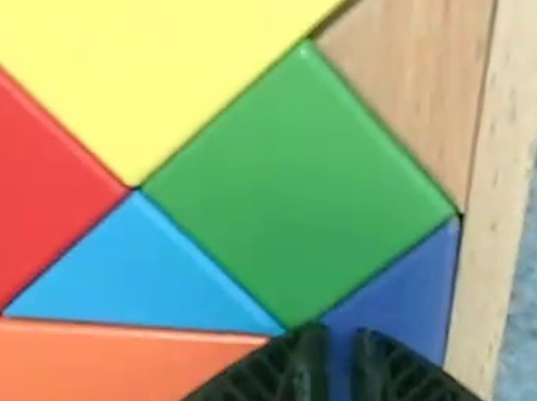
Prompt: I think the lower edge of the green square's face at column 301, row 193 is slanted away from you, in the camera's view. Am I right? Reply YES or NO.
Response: YES

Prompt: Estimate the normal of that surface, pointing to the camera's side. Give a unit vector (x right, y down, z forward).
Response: x=-0.14, y=0.41, z=-0.90

